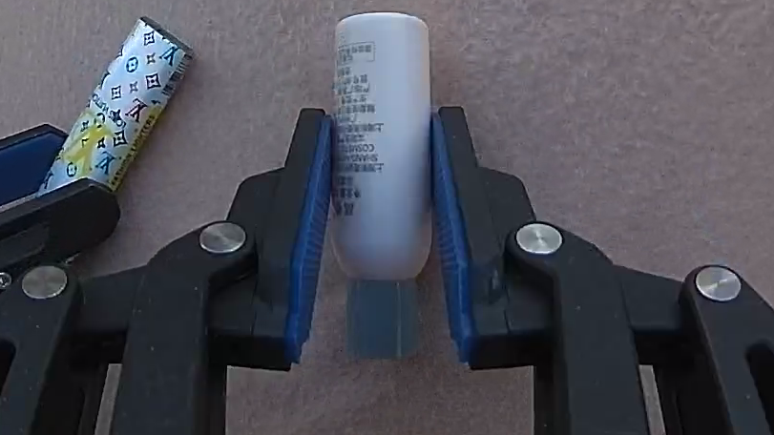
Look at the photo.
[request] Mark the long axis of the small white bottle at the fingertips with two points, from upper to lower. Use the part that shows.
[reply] (383, 12) and (383, 357)
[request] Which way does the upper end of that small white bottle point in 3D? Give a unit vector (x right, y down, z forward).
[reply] [0.00, -1.00, -0.10]
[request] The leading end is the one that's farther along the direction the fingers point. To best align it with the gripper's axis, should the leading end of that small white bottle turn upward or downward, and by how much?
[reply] turn it downward by 57°
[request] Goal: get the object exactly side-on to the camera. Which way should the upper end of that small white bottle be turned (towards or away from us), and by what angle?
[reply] turn it away from us by 3°
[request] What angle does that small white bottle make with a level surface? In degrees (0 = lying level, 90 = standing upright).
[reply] 5°
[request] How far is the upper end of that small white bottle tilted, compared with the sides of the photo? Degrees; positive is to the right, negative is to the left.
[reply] 0
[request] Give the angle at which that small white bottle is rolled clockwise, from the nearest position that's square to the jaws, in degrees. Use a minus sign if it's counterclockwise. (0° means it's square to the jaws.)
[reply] 0
